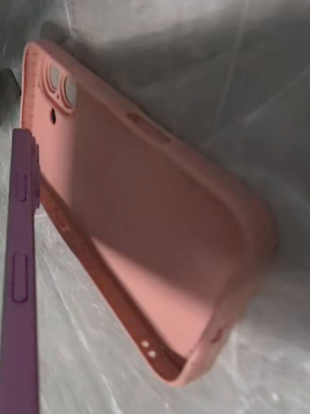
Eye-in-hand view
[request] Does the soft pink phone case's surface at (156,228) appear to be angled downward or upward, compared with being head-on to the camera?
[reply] down
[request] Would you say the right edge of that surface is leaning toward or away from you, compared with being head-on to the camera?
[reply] toward
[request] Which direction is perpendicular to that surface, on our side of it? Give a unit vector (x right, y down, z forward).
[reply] x=-0.77, y=0.14, z=-0.63
